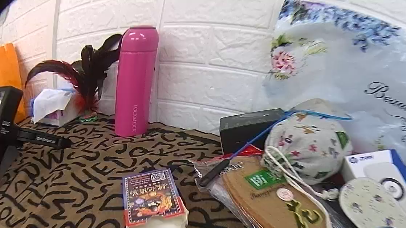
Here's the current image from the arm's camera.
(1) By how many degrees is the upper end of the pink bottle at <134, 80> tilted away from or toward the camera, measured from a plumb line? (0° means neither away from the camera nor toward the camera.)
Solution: away by 2 deg
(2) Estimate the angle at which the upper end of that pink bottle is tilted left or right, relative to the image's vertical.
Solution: right by 3 deg
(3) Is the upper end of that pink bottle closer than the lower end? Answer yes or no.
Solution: yes
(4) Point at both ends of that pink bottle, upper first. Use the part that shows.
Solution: <139, 26> and <133, 135>
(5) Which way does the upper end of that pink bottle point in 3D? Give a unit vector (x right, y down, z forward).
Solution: (0.08, -0.95, -0.29)
